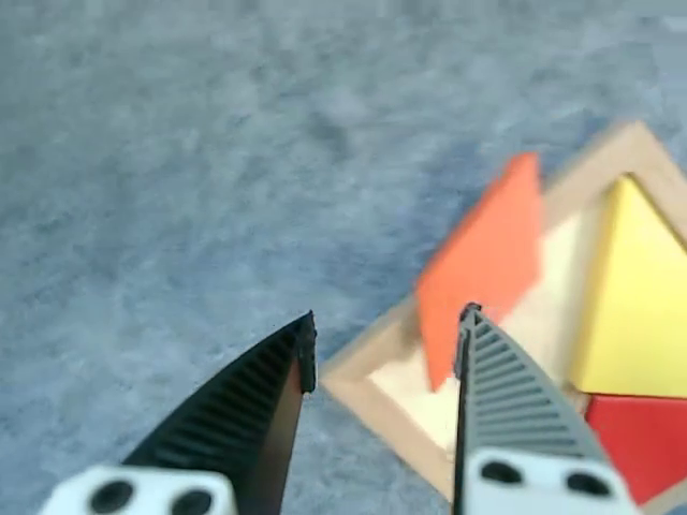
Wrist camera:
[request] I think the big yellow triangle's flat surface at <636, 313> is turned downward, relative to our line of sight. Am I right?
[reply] yes
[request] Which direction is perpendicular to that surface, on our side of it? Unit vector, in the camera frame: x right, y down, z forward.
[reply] (-0.05, 0.29, -0.95)
